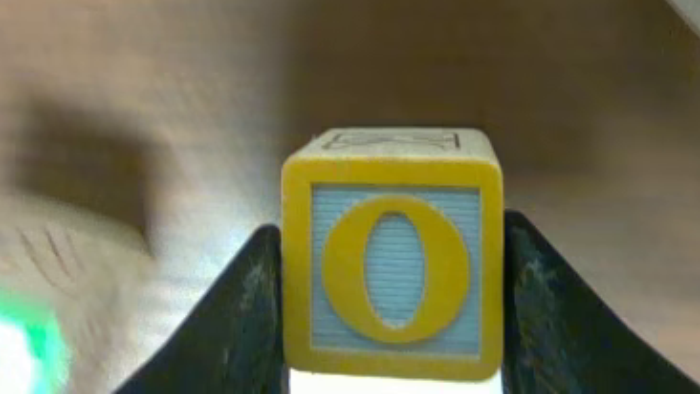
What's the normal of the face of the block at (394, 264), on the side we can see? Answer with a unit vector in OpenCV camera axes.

(-0.13, 0.17, -0.98)

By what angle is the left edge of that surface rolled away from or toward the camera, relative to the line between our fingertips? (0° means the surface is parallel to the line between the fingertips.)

away by 5 deg

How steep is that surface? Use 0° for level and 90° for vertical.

6 deg

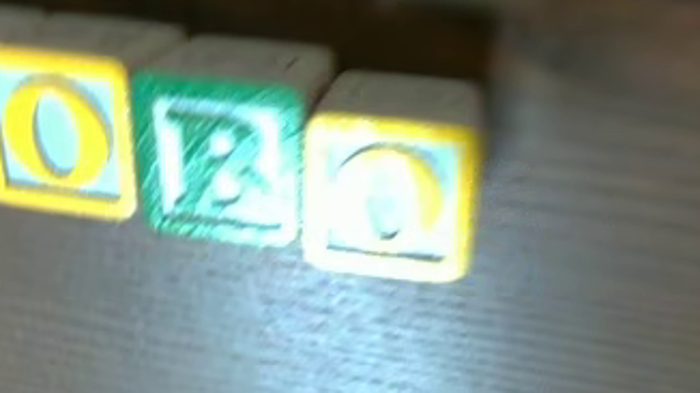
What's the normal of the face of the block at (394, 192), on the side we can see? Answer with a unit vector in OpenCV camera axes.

(-0.16, 0.38, -0.91)

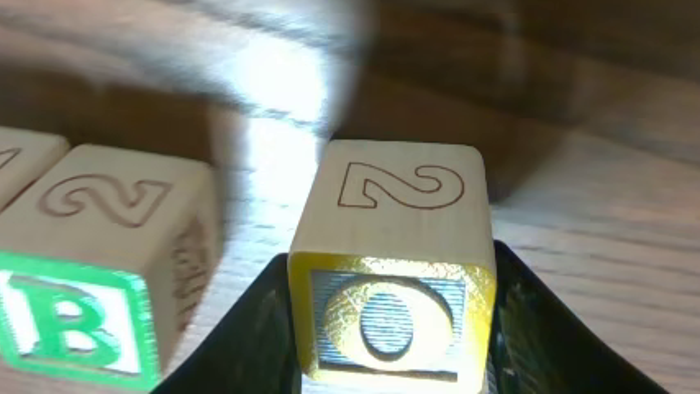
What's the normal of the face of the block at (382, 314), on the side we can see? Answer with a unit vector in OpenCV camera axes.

(-0.15, 0.49, -0.86)

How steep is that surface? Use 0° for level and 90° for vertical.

8 deg

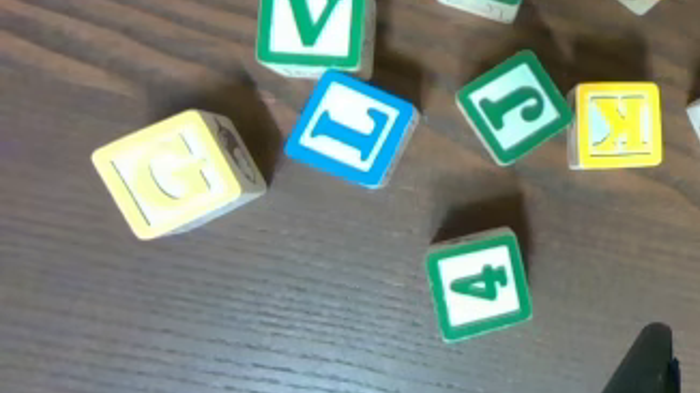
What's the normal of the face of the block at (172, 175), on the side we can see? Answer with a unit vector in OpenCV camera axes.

(-0.16, 0.04, -0.99)

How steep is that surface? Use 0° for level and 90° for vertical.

1 deg

